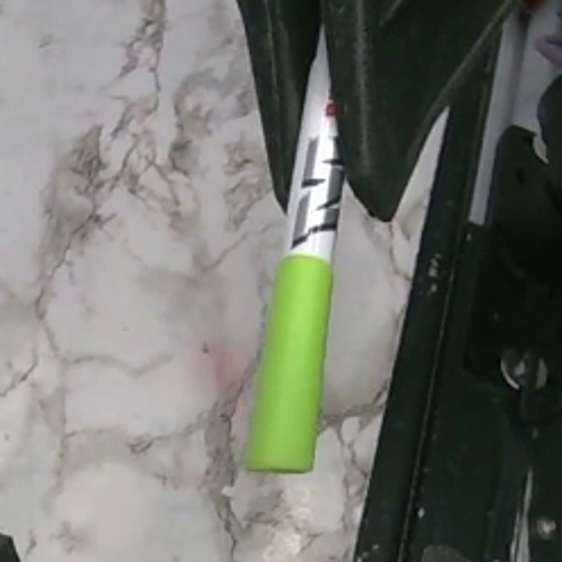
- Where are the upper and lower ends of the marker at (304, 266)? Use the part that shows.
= (330, 38) and (281, 474)
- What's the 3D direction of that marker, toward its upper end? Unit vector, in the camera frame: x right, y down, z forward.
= (0.11, -0.88, 0.47)
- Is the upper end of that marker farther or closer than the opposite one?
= Farther
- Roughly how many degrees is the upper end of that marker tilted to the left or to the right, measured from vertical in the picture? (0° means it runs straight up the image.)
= Right by 6 degrees
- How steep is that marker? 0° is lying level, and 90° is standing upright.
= 6 degrees
